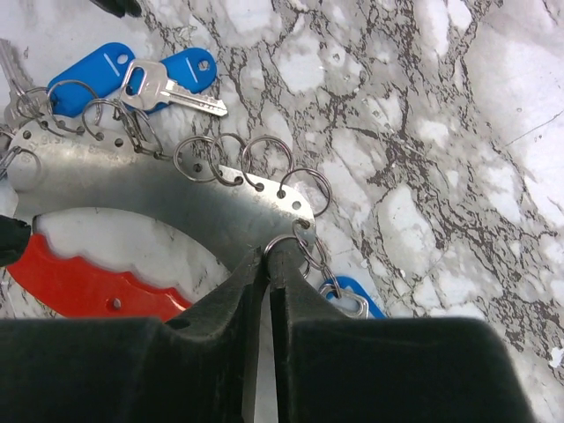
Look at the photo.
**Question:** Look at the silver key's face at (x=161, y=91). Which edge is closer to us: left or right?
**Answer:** the right edge

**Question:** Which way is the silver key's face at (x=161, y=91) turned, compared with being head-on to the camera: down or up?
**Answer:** up

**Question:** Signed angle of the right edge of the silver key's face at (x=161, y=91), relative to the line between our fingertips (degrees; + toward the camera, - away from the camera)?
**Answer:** 5

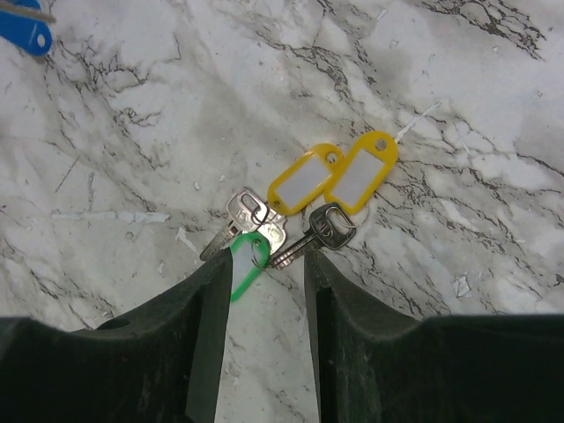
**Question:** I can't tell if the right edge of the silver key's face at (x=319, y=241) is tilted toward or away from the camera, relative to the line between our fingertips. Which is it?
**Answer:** toward the camera

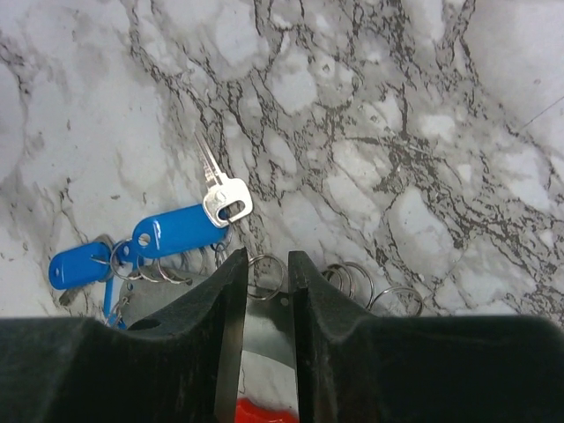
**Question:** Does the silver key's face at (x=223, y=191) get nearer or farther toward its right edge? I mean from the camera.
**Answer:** nearer

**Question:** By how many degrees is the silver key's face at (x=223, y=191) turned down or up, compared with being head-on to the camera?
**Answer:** 13° up

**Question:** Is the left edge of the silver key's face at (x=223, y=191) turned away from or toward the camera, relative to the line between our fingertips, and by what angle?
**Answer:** 9° away from the camera

